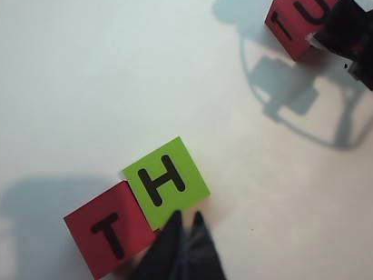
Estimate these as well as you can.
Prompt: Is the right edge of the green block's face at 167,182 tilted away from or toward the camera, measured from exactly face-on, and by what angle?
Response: 4° toward the camera.

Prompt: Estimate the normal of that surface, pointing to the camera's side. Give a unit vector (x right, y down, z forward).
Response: (-0.03, -0.14, -0.99)

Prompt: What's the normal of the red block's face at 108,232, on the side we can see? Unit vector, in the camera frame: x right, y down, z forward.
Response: (-0.02, -0.13, -0.99)

